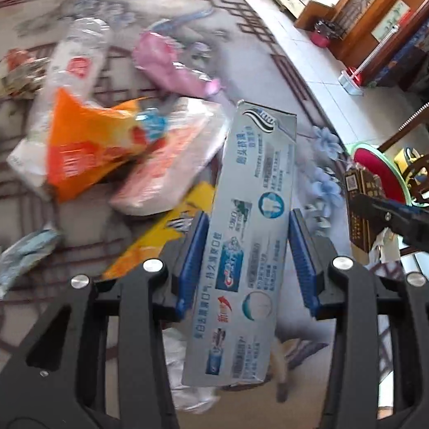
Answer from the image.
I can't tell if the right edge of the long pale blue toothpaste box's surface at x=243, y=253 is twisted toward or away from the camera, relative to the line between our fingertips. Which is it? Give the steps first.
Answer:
Normal (right, down, forward): x=0.10, y=-0.21, z=-0.97
Line between the fingertips: x=0.99, y=0.02, z=-0.12
Result: away from the camera
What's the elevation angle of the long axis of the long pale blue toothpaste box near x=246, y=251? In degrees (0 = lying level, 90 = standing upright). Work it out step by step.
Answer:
Ends: lower x=220, y=393; upper x=269, y=104
Axis, upper to lower (right, down, forward): x=-0.21, y=0.95, z=-0.23
Up: x=0.27, y=-0.29, z=-0.92
Result: 7°
